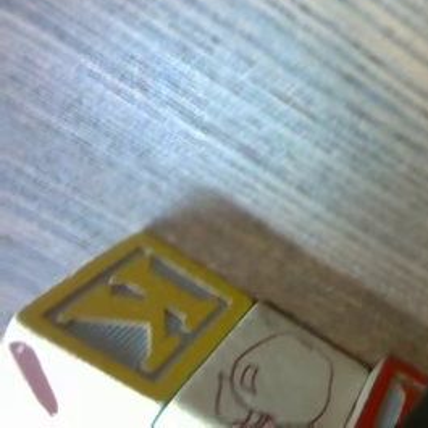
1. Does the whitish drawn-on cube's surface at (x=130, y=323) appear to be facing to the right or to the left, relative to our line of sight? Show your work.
Normal (right, down, forward): [0.27, -0.67, -0.69]
Result: Right.
